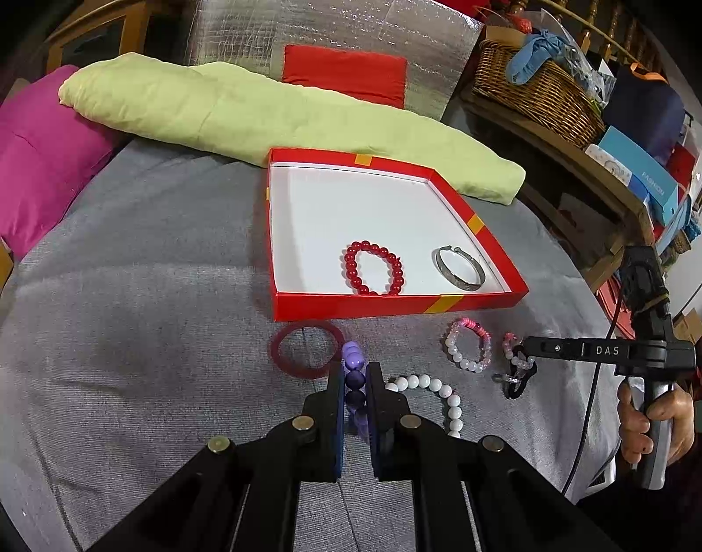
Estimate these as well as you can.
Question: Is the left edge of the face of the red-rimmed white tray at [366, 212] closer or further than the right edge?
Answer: closer

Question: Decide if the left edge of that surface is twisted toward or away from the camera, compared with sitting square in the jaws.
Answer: toward

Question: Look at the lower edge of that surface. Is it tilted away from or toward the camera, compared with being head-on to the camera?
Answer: toward

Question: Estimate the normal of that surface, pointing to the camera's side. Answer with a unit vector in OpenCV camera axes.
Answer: [0.24, -0.68, -0.69]

